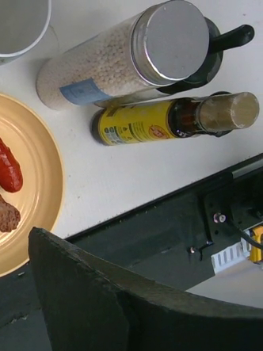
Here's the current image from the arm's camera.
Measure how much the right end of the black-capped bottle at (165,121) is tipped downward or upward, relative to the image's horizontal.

Up by 6 degrees.

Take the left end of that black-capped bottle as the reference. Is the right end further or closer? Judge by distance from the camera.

Closer.

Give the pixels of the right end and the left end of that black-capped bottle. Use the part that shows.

(258,110) and (91,129)

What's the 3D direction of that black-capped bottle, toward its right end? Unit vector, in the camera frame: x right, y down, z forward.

(0.73, 0.05, -0.68)

